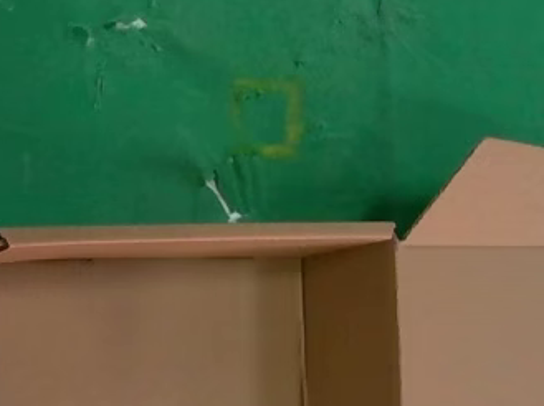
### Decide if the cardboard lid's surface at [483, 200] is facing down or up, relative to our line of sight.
down

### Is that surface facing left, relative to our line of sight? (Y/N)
N

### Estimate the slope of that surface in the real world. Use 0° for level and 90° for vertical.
29°

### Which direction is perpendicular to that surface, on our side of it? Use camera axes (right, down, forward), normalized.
x=0.68, y=0.34, z=-0.65

